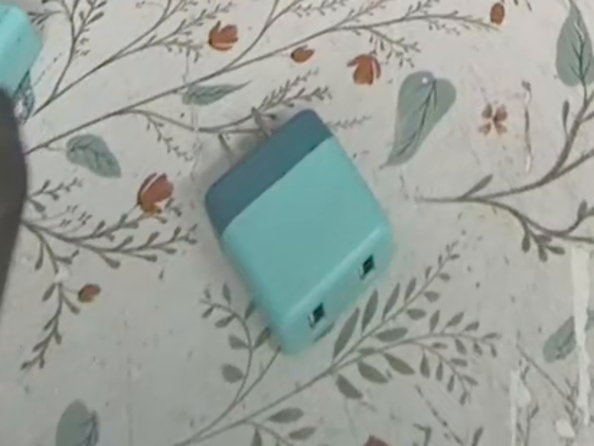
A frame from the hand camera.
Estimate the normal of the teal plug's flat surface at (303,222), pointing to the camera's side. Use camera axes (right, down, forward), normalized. (-0.11, -0.36, -0.93)
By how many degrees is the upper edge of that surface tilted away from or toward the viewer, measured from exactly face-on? away from the viewer by 21 degrees
